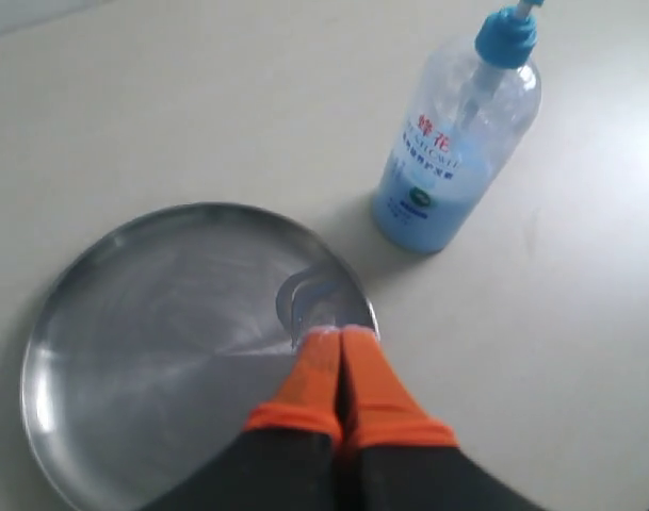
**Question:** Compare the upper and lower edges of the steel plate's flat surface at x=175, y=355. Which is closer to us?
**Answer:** The lower edge

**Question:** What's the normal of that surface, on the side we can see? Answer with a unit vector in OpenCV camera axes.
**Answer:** [0.17, -0.44, -0.88]

